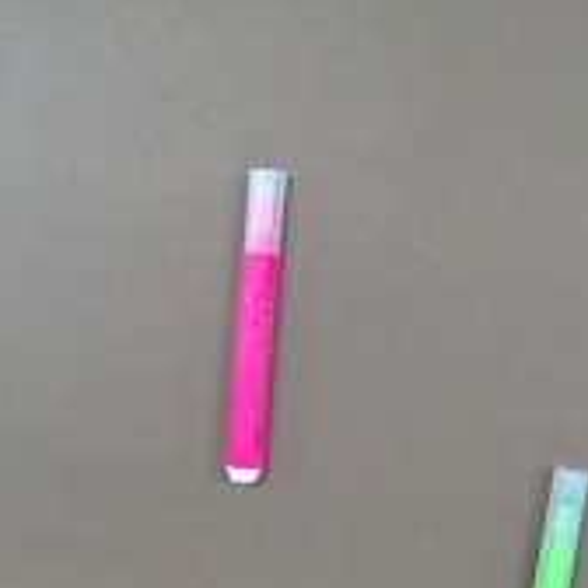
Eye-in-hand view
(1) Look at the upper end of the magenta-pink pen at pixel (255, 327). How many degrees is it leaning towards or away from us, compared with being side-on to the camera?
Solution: 2° away.
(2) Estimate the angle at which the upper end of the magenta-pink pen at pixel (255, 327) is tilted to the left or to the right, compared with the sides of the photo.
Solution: 5° right.
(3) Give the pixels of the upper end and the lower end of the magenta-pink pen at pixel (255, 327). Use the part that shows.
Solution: (268, 171) and (242, 482)
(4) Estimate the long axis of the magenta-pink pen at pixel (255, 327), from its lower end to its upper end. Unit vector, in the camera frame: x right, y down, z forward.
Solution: x=0.09, y=-0.99, z=0.06
